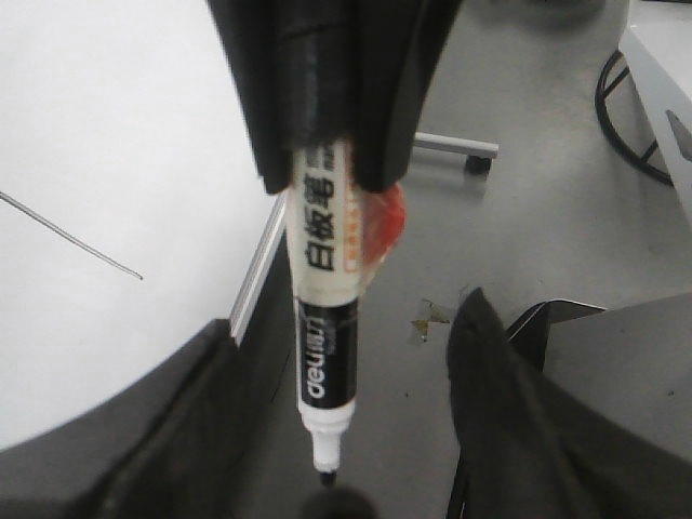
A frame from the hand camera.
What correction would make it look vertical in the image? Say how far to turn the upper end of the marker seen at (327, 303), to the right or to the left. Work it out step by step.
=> Ends: upper (326, 138); lower (327, 483)
Result: 0°
